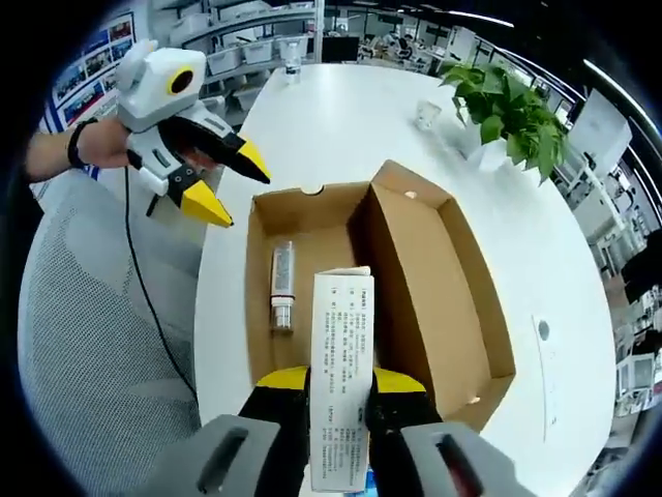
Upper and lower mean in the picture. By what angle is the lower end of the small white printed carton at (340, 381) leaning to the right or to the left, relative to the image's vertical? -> 3 degrees to the left
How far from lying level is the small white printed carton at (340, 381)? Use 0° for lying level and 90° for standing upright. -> 9 degrees
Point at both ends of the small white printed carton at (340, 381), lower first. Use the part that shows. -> (333, 492) and (345, 265)
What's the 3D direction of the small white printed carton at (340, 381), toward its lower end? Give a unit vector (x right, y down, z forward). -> (-0.06, 0.92, -0.38)
